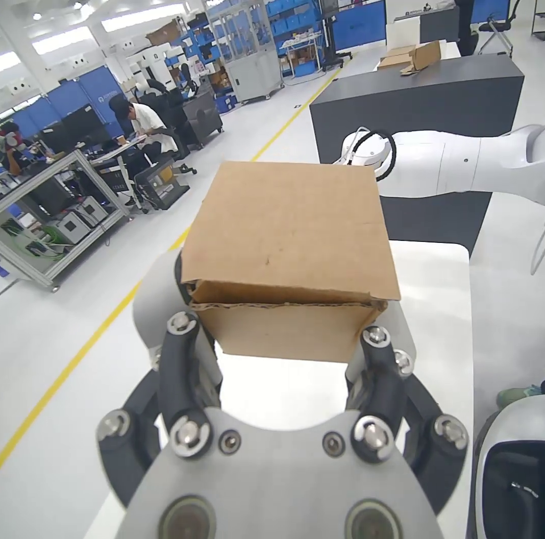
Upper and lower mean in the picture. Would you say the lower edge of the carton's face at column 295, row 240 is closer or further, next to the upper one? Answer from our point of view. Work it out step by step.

Normal (right, down, forward): x=-0.06, y=-0.59, z=-0.81
Result: closer

